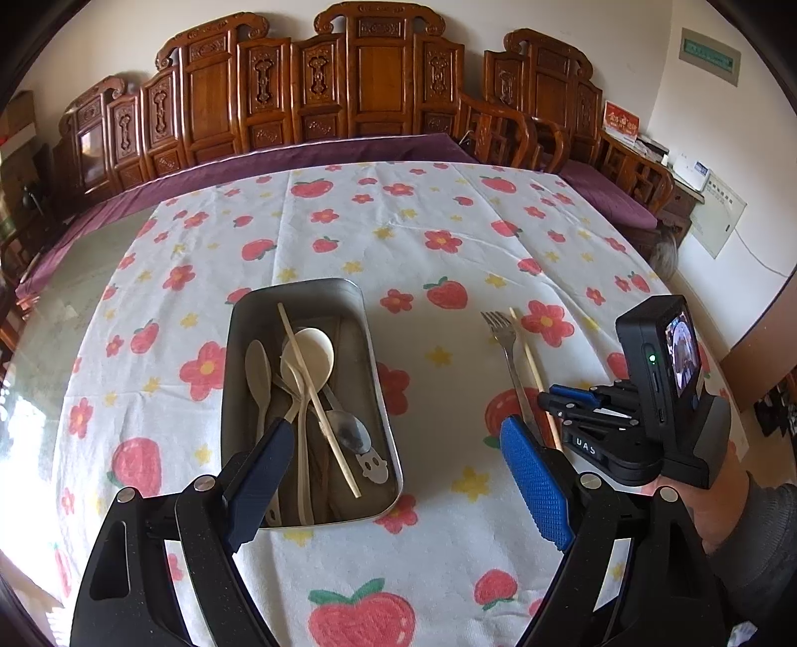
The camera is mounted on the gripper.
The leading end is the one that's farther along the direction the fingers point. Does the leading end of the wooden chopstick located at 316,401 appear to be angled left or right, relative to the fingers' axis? left
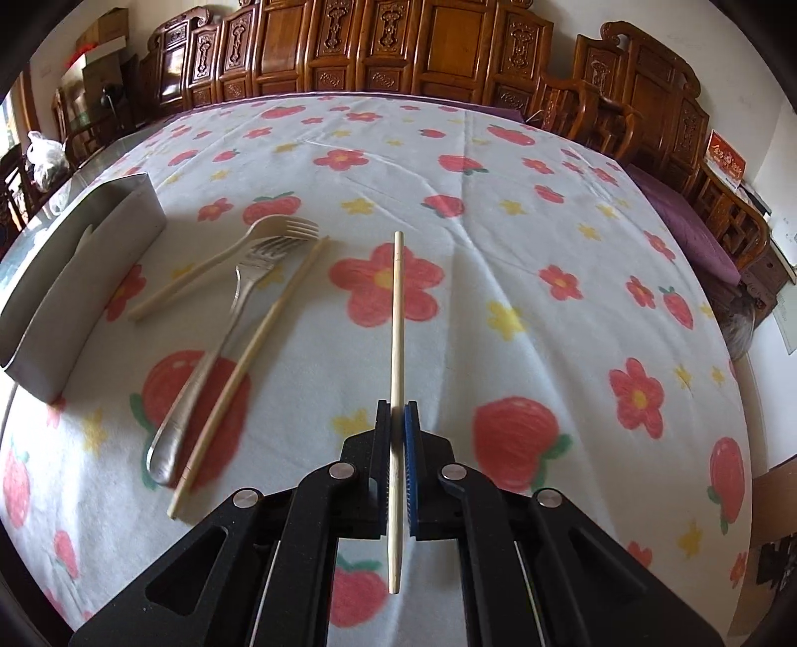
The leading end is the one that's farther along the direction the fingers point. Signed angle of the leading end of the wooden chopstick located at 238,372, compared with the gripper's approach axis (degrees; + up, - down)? 41
